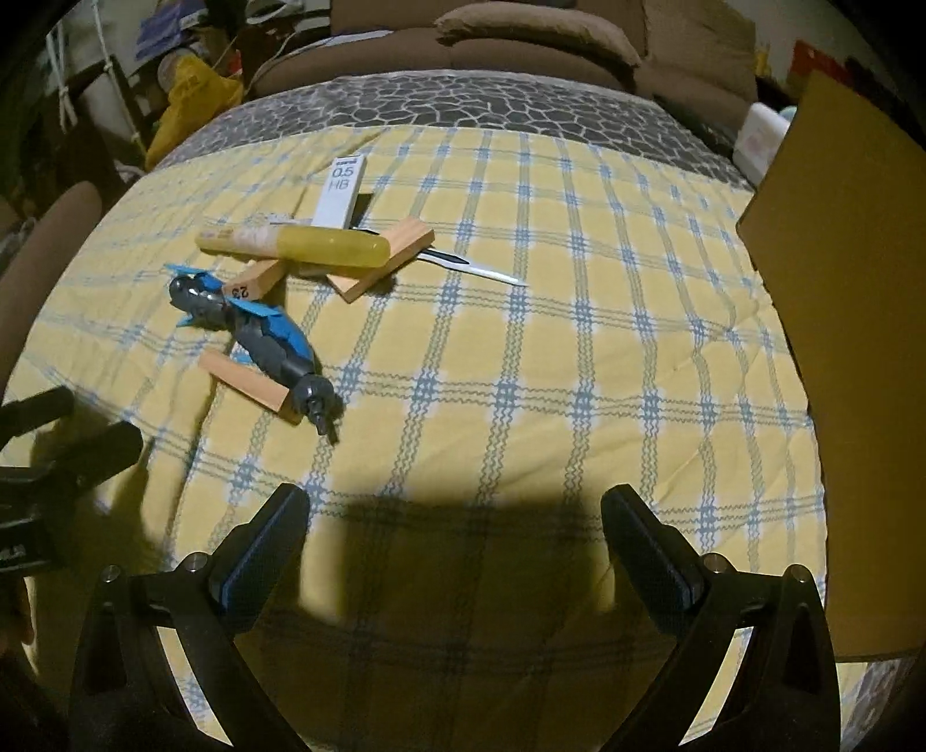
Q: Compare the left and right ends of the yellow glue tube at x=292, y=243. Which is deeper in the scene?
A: the left end
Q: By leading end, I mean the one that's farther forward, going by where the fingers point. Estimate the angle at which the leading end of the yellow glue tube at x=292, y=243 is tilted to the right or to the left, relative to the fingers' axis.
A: to the left by 72°
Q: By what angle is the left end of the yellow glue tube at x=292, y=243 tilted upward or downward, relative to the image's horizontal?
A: upward by 6°
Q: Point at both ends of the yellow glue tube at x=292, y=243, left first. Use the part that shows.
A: x=195, y=237 and x=389, y=256
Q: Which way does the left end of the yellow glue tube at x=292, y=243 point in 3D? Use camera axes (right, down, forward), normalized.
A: (-0.93, -0.28, 0.22)
